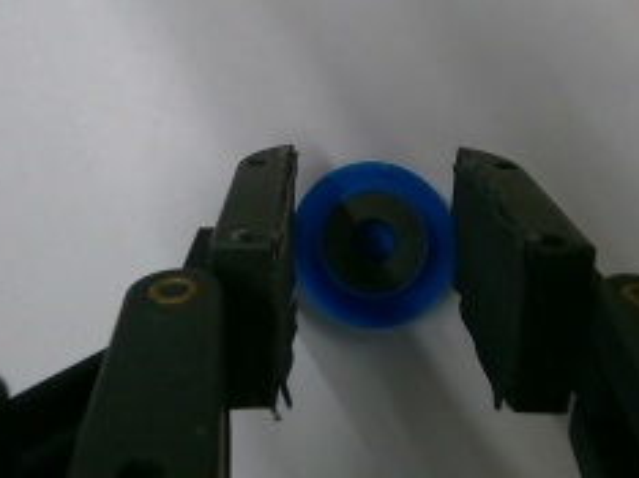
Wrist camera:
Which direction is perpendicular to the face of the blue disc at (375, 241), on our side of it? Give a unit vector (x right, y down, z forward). (-0.02, 0.00, -1.00)
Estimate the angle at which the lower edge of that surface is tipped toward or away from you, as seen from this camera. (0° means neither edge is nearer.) 0°.
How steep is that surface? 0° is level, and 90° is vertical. 10°.
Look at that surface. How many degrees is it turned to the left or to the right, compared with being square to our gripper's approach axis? To the left by 2°.
